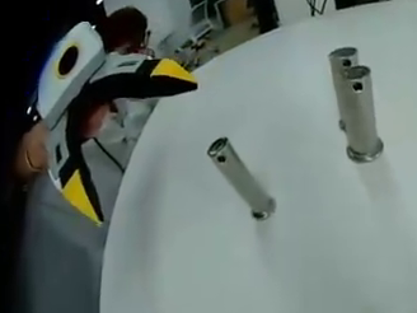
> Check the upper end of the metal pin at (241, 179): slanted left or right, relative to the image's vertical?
Left
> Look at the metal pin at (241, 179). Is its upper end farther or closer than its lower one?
Closer
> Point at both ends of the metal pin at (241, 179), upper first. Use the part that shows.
(213, 143) and (271, 214)
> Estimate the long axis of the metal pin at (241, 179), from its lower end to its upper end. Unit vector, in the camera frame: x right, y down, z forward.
(-0.59, -0.65, -0.48)
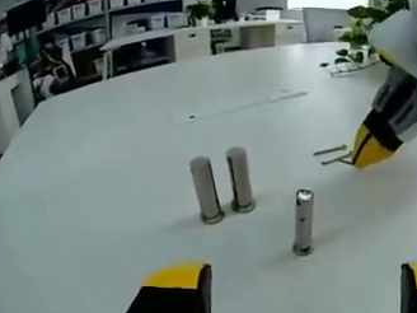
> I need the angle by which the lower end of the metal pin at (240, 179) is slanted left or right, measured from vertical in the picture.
Right by 8°
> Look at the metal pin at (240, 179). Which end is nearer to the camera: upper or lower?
Upper
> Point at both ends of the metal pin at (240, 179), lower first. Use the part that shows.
(245, 212) and (236, 147)
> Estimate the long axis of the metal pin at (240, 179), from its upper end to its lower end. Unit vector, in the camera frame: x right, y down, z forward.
(0.15, 0.86, 0.49)
